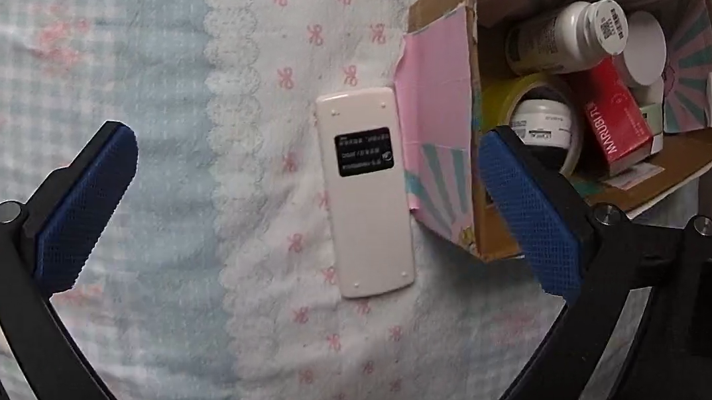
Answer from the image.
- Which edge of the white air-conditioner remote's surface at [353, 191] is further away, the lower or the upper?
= Lower.
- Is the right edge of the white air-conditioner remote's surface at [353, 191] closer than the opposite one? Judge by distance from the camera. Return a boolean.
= False
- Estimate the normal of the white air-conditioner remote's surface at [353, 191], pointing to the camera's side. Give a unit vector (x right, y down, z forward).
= [0.23, 0.17, -0.96]
